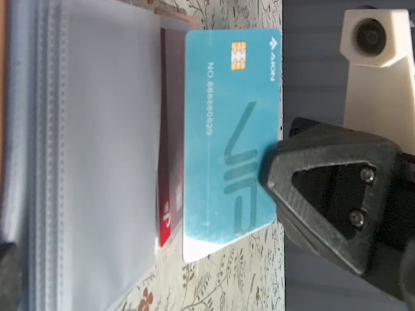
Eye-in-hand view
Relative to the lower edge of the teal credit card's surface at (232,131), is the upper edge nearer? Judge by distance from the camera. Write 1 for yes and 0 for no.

1

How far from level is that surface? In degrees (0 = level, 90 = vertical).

36 degrees.

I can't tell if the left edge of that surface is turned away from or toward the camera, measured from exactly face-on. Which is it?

Toward.

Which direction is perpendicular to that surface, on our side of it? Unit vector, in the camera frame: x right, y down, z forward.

(0.60, 0.25, -0.76)

